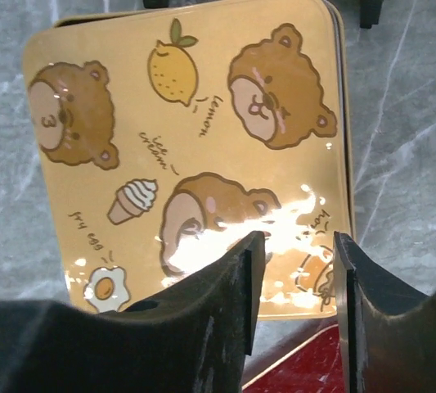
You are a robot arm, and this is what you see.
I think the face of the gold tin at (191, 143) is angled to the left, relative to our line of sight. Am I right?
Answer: yep
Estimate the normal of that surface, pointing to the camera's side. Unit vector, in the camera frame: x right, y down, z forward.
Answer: (-0.32, 0.16, -0.93)
